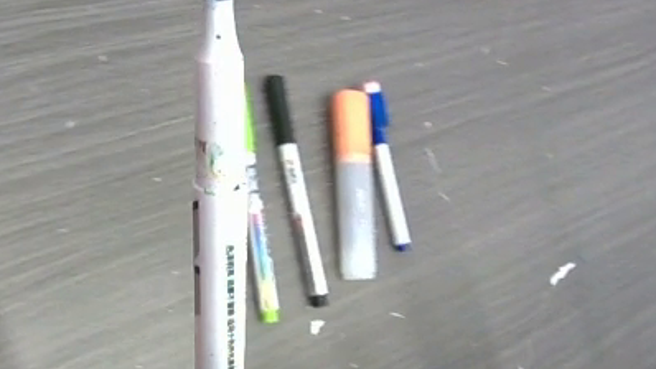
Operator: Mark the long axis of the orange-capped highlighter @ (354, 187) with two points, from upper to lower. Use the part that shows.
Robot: (348, 89) and (360, 280)
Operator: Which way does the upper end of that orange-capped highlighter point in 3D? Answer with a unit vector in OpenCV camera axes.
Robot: (-0.08, -0.98, 0.17)
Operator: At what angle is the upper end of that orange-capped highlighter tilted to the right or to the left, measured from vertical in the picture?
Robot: to the left by 4°
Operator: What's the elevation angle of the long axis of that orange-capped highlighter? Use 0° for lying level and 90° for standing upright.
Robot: 3°
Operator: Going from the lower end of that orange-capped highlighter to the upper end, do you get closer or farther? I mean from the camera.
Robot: farther
